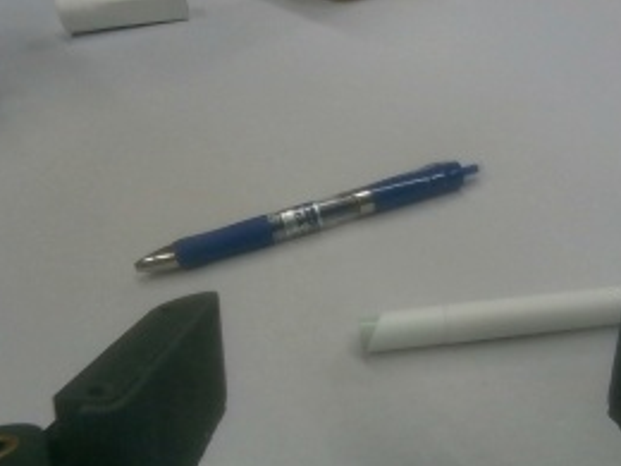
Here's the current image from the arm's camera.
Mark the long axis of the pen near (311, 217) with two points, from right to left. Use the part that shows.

(479, 168) and (136, 269)

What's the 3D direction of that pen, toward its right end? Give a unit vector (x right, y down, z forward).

[0.95, -0.29, 0.14]

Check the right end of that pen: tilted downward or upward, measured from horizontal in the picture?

upward

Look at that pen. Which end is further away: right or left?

the right end

